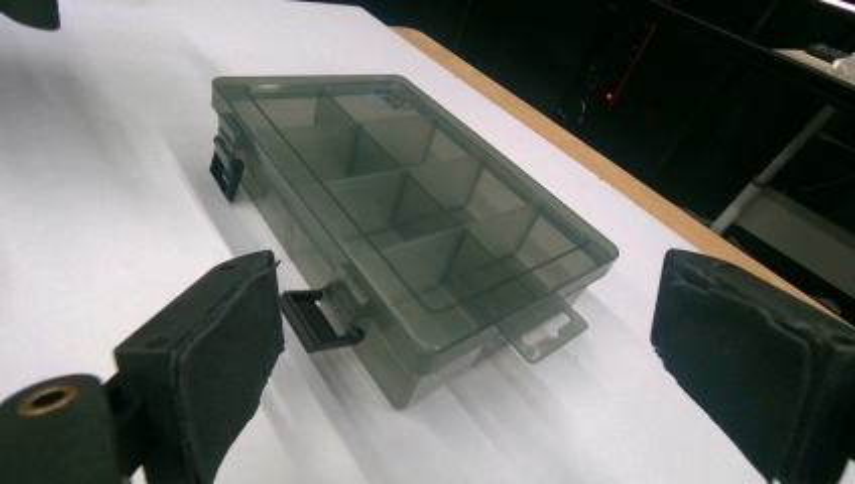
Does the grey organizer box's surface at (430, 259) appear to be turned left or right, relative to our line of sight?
Right
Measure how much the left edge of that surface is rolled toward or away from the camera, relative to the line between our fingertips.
17° toward
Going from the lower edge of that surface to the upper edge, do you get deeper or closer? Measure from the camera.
Deeper
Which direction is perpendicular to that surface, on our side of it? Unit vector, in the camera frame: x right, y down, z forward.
x=0.29, y=-0.76, z=-0.58
